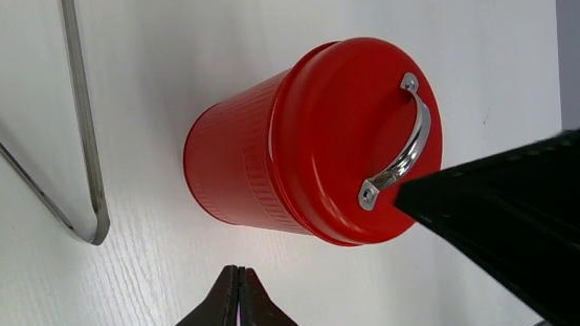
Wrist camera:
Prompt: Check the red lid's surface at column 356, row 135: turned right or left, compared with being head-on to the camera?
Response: right

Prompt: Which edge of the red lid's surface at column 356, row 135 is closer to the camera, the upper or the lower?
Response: lower

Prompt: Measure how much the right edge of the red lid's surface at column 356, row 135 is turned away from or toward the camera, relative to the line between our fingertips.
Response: 25° away

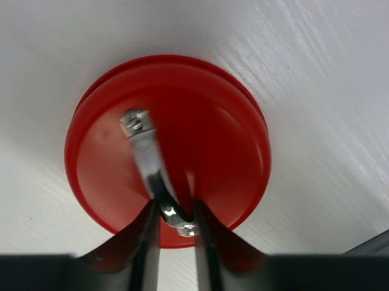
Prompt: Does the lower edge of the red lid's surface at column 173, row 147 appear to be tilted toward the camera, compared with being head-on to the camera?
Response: no

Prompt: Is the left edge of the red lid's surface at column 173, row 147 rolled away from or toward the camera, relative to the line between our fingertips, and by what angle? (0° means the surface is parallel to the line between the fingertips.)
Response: 2° away

